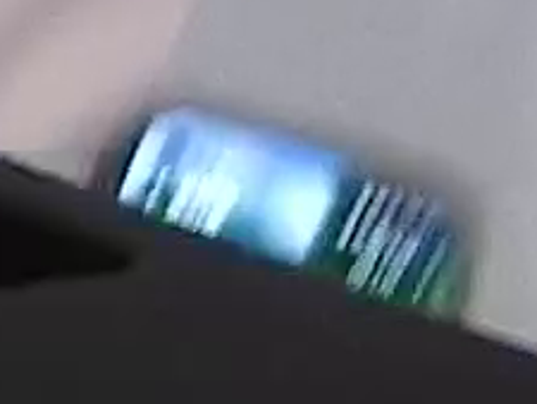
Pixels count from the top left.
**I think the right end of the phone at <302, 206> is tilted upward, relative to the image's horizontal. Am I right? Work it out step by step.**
Ends: right <477, 271>; left <126, 137>
Result: no

